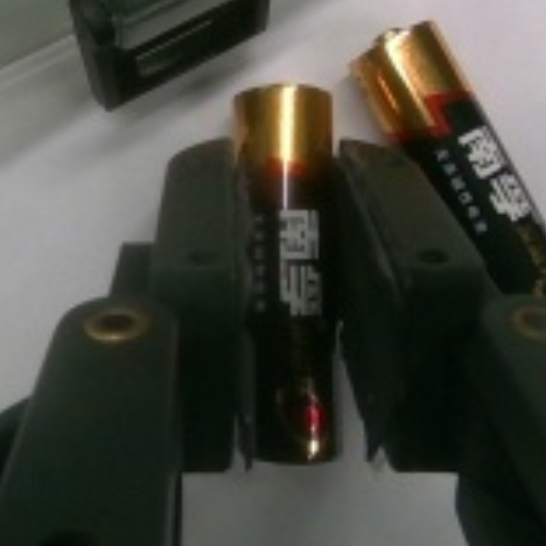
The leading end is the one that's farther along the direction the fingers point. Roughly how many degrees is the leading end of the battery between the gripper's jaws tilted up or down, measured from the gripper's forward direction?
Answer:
65 degrees up
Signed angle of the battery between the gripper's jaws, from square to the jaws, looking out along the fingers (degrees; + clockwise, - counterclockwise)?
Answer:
-1
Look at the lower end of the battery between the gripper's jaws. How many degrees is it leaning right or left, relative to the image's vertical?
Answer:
2 degrees right
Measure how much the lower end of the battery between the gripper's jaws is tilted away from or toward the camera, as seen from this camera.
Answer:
1 degree away
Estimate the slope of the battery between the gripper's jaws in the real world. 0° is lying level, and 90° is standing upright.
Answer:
2 degrees
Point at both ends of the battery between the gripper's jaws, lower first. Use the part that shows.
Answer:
(298, 463) and (285, 85)
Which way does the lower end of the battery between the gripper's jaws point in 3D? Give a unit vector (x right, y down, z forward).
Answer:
x=0.03, y=1.00, z=0.02
